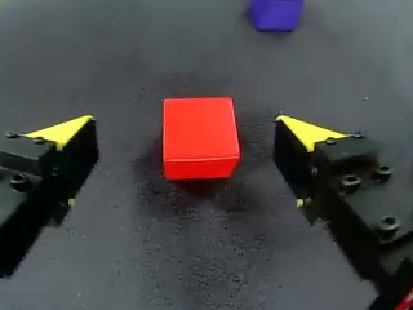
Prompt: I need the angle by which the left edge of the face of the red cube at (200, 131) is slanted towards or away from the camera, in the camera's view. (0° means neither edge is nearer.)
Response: 4° towards.

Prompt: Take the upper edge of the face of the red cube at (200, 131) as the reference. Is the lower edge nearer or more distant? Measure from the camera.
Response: Nearer.

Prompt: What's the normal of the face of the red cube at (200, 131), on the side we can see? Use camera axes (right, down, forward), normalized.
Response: x=0.09, y=-0.31, z=-0.95

